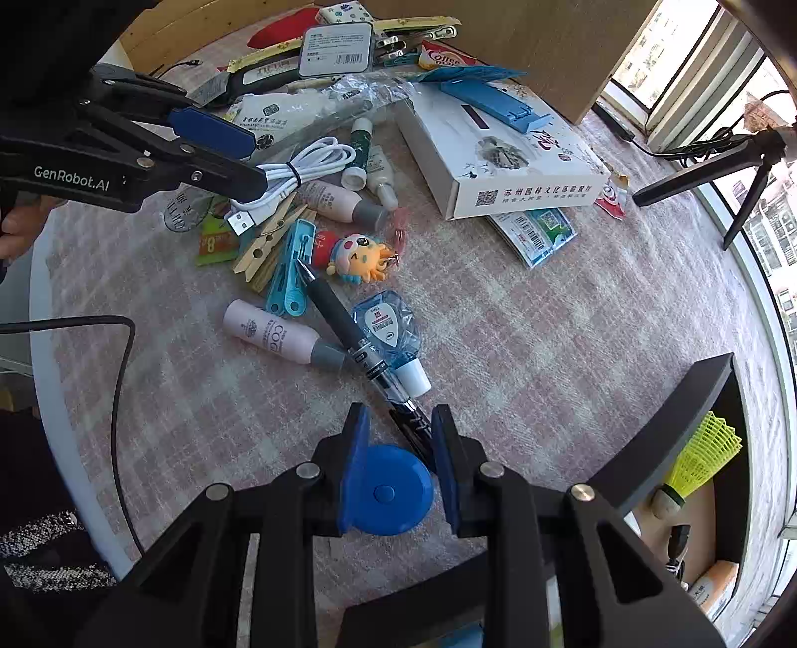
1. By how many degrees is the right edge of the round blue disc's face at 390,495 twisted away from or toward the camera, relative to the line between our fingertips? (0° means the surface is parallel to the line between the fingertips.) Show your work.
Normal (right, down, forward): (0.04, -0.26, -0.97)
Line between the fingertips: (1.00, 0.00, 0.00)
Result: 2 degrees away from the camera
